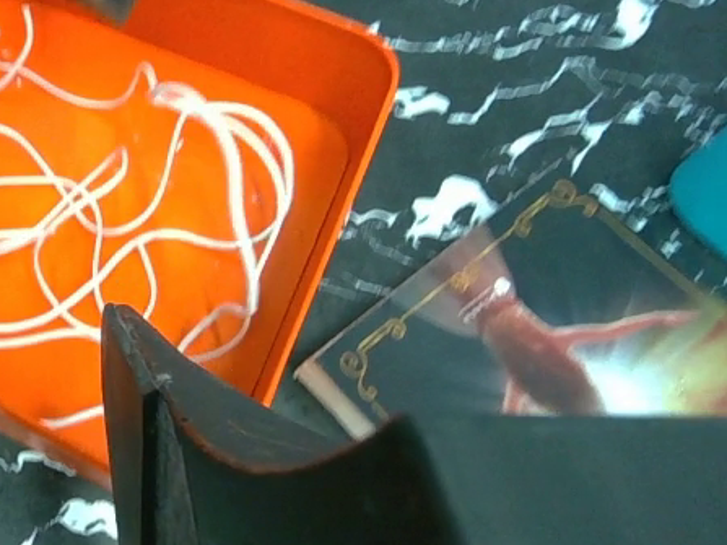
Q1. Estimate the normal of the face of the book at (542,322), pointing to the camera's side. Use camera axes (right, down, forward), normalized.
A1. [0.38, -0.37, -0.85]

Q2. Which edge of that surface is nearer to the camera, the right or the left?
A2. The left edge.

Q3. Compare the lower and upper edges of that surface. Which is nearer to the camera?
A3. The lower edge.

